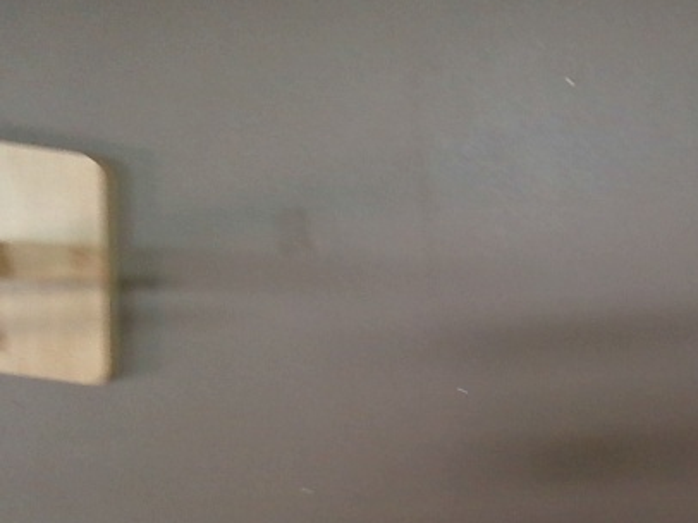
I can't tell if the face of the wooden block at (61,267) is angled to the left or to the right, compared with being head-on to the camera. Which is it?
To the left
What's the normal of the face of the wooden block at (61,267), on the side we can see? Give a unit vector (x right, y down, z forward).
[-0.31, 0.07, -0.95]
